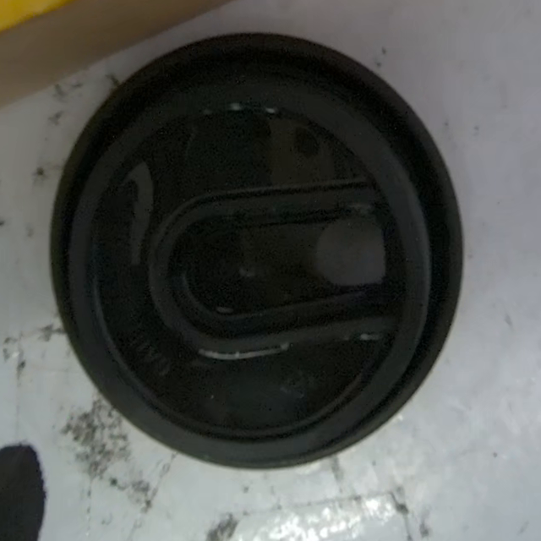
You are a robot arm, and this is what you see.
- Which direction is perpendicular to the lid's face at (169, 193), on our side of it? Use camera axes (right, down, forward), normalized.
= x=-0.04, y=0.18, z=-0.98
